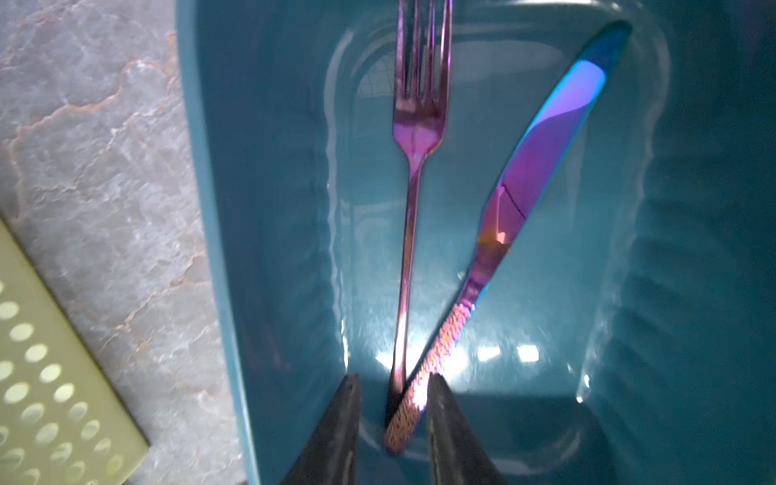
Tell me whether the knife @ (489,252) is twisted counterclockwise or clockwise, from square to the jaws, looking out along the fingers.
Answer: Clockwise.
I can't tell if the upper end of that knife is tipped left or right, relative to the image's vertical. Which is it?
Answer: Right.
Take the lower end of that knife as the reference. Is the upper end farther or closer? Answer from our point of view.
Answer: Closer.
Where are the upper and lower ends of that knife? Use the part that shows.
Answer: (609,18) and (388,450)
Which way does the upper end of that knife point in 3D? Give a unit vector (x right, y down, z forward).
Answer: [0.37, -0.88, -0.30]
